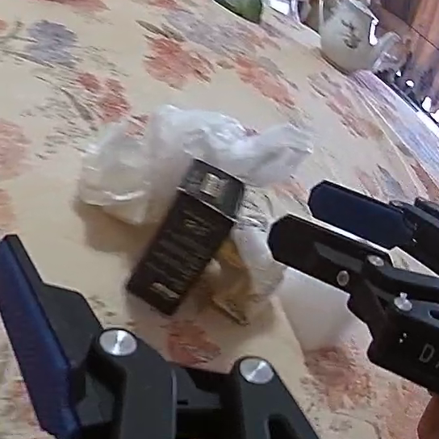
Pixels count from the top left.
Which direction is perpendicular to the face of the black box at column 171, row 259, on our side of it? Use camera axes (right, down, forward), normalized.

x=-0.21, y=0.53, z=-0.82

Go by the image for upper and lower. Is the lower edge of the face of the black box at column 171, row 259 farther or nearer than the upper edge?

Farther.

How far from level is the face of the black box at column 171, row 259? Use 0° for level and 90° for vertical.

88 degrees.

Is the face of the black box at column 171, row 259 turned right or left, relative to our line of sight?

Left.

